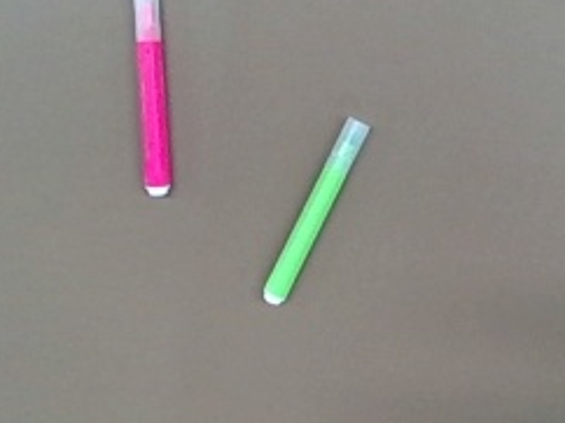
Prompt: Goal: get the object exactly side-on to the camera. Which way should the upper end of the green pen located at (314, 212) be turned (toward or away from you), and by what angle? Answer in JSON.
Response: {"turn": "away", "degrees": 7}

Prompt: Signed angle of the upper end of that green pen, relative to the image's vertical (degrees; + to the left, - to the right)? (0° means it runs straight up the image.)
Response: -26

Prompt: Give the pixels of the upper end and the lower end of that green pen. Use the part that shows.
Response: (359, 120) and (270, 304)

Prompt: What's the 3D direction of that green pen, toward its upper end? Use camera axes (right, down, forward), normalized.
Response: [0.43, -0.89, -0.14]

